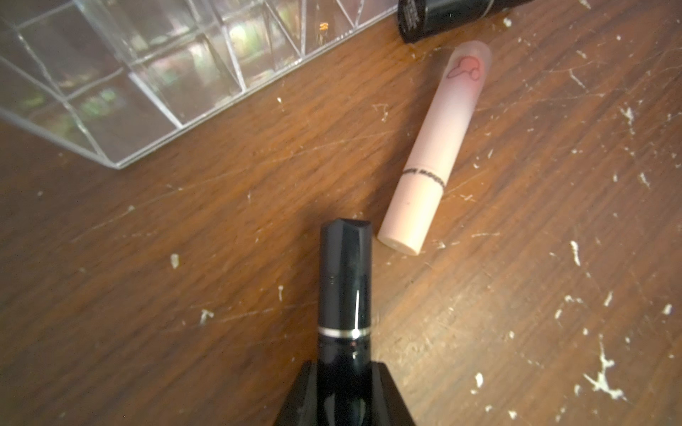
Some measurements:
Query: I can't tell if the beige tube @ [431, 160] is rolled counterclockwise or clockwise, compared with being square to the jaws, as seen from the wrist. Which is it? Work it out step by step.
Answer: Ends: upper [479, 41]; lower [396, 249]
Axis, lower to upper (right, down, forward): (0.42, -0.89, 0.20)
Fingers: (0.00, -0.39, 0.92)
Result: Clockwise.
